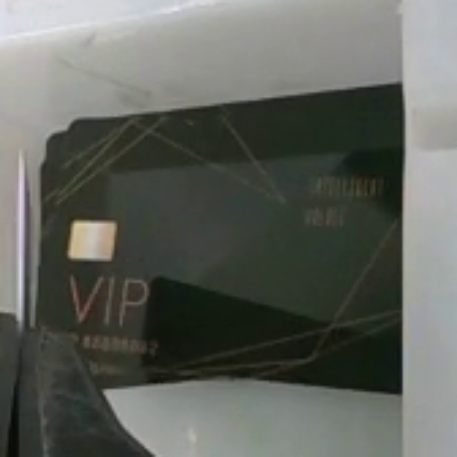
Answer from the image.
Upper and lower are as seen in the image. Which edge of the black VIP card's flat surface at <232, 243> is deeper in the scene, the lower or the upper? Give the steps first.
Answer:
Normal (right, down, forward): x=-0.37, y=-0.20, z=-0.90
Result: Upper.
